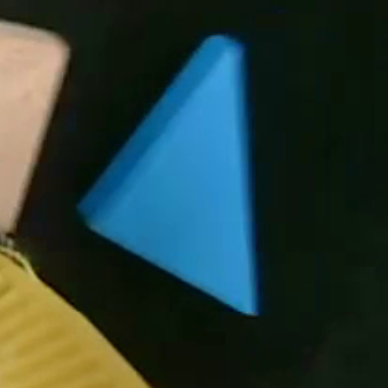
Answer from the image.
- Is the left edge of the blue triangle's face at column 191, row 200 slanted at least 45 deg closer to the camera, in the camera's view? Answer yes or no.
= No
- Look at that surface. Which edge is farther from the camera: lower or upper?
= Lower
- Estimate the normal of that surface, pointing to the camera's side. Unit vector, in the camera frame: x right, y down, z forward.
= (0.41, 0.44, -0.80)
